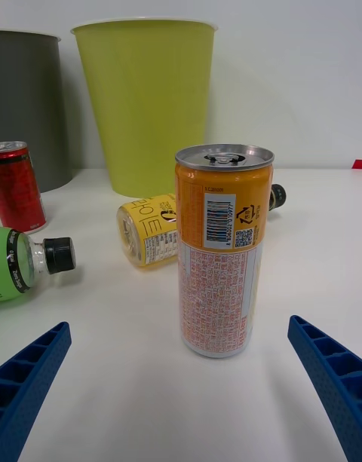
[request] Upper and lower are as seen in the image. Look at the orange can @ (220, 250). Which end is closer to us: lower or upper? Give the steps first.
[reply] Ends: upper (227, 144); lower (213, 357)
Axis, lower to upper (right, down, forward): (-0.02, -0.88, -0.48)
Result: upper
